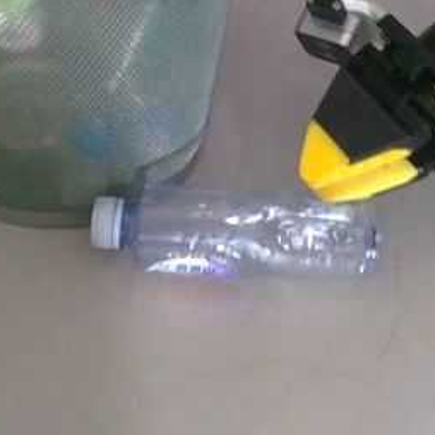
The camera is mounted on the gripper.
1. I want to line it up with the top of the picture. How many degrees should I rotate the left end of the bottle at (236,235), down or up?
turn it 4 degrees down
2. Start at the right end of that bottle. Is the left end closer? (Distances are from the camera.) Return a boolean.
true
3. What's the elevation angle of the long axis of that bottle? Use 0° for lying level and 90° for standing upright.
8 degrees
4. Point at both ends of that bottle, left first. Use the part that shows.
(91,224) and (380,246)
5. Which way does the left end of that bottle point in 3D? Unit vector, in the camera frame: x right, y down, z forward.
x=-0.97, y=-0.08, z=-0.22
